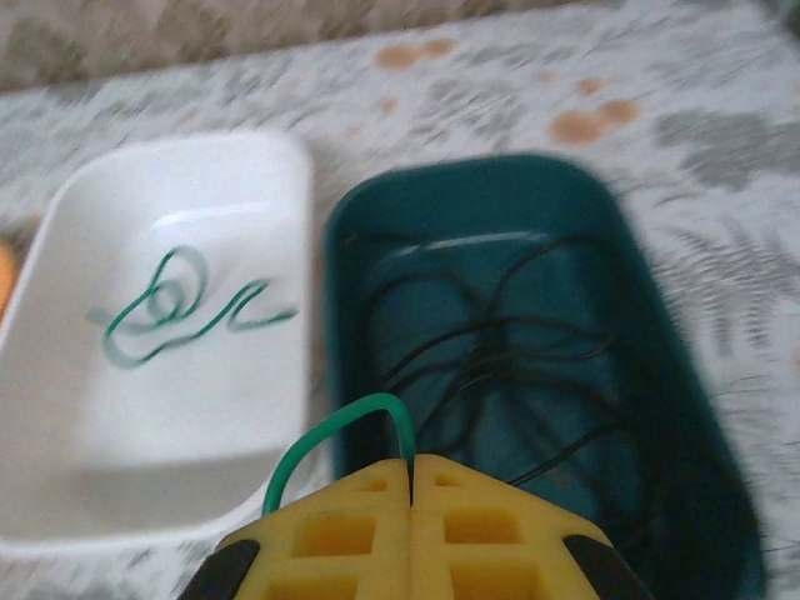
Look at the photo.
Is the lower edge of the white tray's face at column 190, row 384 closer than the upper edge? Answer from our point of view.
Yes.

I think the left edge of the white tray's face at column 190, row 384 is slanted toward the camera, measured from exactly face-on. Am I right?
No.

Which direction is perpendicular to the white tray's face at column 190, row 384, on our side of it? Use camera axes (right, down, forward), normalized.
[-0.08, -0.50, -0.86]

